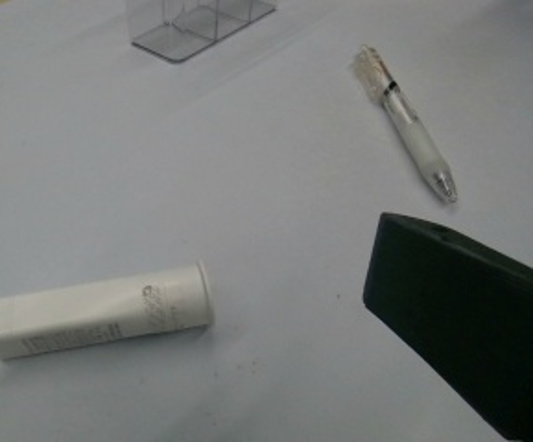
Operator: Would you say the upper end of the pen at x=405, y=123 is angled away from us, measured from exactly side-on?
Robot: yes
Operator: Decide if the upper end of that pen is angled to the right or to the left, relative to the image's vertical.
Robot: left
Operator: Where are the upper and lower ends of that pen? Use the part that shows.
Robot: x=357, y=50 and x=455, y=201
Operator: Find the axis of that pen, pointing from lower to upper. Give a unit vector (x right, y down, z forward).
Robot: [-0.16, -0.76, 0.63]
